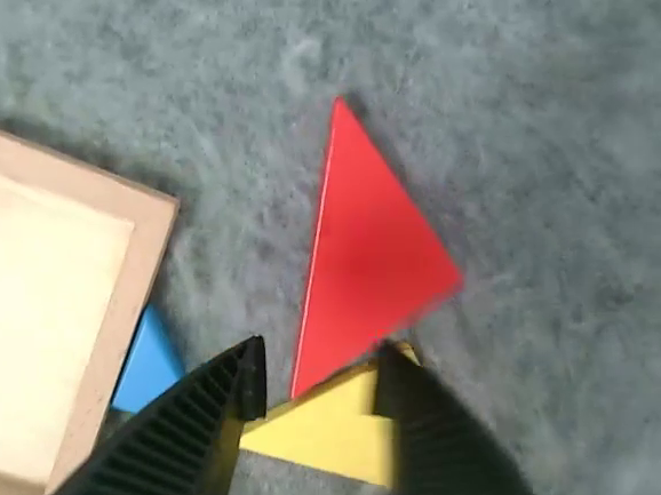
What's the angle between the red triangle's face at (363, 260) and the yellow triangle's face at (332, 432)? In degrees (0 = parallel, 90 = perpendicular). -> 2 deg.
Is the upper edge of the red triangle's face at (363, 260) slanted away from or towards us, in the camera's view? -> Towards us.
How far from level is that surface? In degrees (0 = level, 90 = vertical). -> 2 deg.
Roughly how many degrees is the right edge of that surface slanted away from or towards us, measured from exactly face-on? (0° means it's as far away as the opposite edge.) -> 10 deg away from us.
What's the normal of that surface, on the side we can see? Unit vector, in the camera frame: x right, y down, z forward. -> [0.10, 0.18, -0.98]
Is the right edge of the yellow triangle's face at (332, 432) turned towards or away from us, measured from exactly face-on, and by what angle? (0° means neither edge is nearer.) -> 8 deg away from us.
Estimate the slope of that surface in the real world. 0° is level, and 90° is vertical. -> 3 deg.
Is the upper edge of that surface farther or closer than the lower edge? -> Closer.
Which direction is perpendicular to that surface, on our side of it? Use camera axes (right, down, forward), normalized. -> [0.11, 0.21, -0.97]
